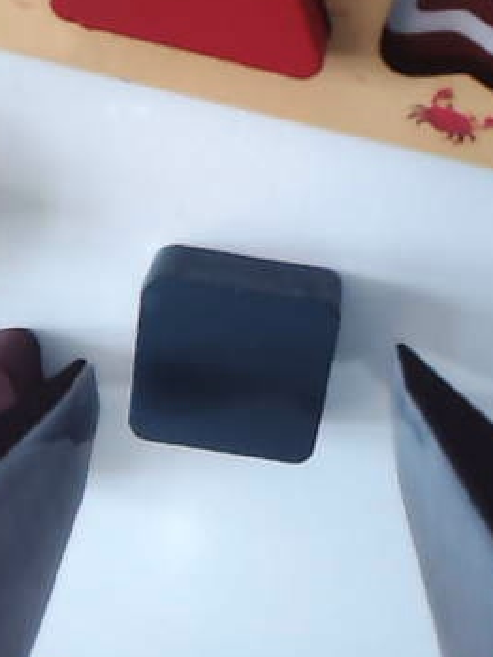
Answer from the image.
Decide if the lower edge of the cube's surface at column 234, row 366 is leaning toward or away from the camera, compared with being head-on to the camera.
away from the camera
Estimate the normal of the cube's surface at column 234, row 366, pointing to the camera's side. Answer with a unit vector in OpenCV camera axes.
[-0.09, 0.49, -0.87]
